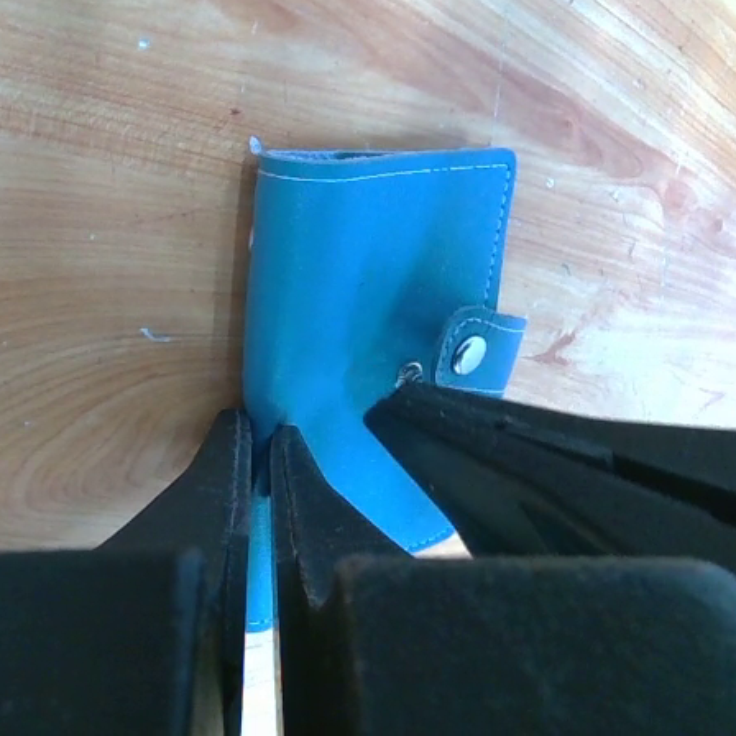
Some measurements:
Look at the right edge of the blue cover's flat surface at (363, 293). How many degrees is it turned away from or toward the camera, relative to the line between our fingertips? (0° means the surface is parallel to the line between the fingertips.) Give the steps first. Normal (right, down, forward): x=0.72, y=0.37, z=-0.59
Line between the fingertips: x=0.99, y=0.02, z=0.13
Result: away by 40 deg
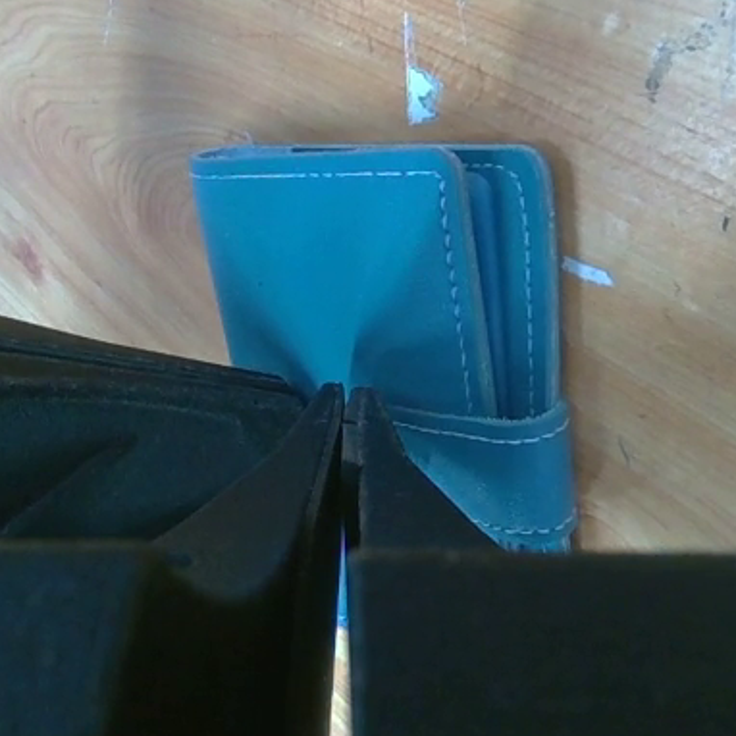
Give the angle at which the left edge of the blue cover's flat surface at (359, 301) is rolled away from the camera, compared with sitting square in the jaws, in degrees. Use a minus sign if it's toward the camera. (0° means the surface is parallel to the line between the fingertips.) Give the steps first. Normal (right, down, forward): x=-0.63, y=0.36, z=-0.68
Line between the fingertips: x=1.00, y=0.00, z=-0.02
Result: 38
